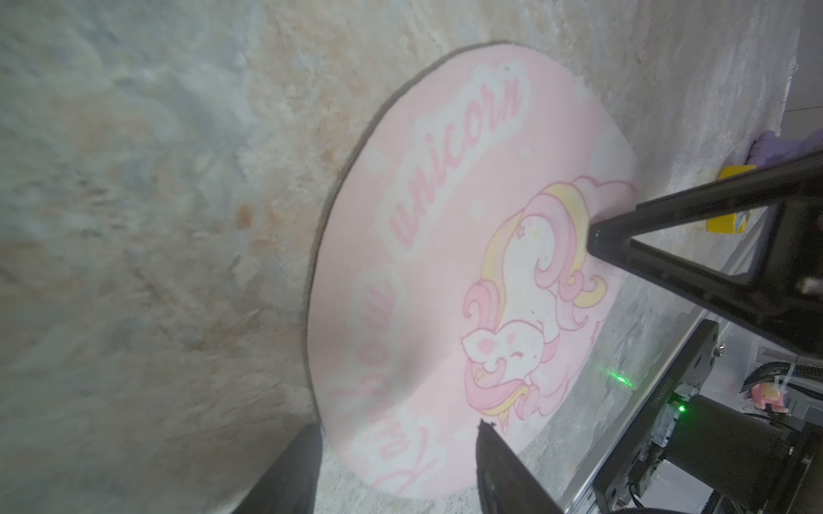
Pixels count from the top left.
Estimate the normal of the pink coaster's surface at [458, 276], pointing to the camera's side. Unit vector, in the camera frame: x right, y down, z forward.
(0.52, 0.22, -0.83)
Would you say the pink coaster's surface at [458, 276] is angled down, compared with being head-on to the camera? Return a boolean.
True
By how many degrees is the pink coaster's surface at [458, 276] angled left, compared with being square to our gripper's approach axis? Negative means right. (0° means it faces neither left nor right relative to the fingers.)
-30
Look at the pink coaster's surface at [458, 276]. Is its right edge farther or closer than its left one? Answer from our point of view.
Farther
